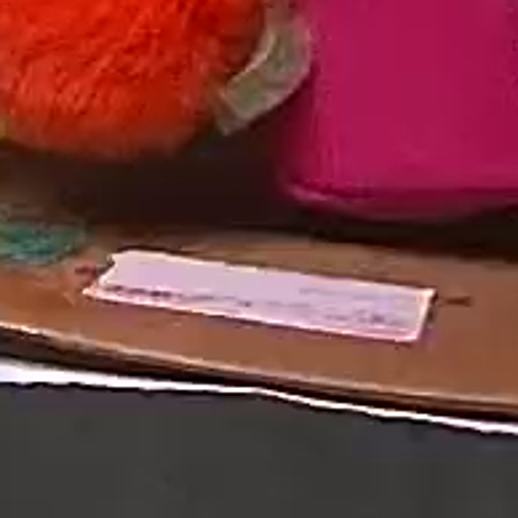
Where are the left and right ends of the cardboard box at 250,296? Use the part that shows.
70,264 and 431,320
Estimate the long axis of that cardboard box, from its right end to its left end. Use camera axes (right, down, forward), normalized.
[-0.97, -0.15, 0.19]
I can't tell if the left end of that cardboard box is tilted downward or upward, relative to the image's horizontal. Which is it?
Upward.
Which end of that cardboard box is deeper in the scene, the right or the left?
The left end.
